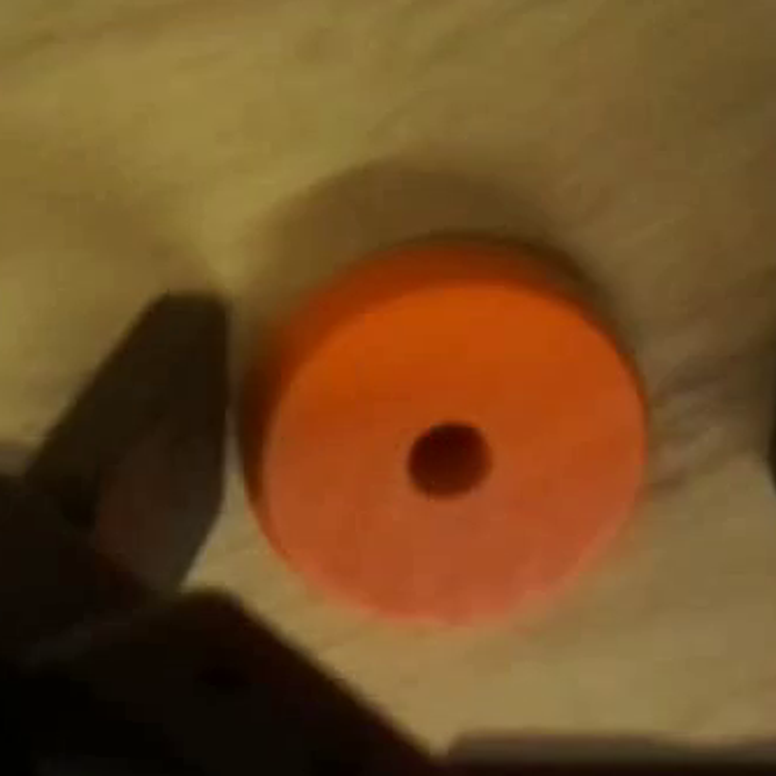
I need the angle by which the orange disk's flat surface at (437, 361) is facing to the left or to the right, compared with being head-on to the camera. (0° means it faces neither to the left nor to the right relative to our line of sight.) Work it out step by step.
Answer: Normal (right, down, forward): x=0.17, y=0.46, z=-0.87
Result: right by 13°
